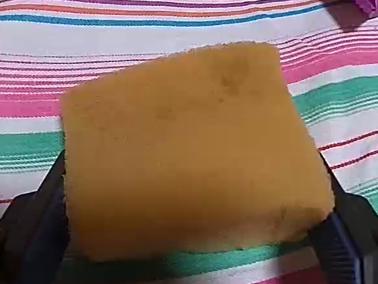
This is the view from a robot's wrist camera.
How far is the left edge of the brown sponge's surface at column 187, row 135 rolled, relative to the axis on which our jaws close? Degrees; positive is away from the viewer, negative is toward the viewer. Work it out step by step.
Normal (right, down, forward): [-0.13, -0.58, -0.80]
Line between the fingertips: [1.00, 0.00, 0.01]
Result: 8
